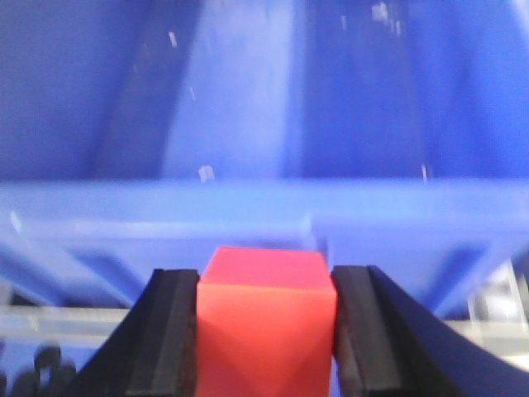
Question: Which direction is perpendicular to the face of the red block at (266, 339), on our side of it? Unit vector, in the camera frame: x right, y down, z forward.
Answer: (0.01, 0.24, -0.97)

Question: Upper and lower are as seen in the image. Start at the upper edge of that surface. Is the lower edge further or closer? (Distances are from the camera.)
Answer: Further.

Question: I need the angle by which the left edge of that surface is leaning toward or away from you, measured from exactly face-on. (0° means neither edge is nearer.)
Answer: 1° toward.

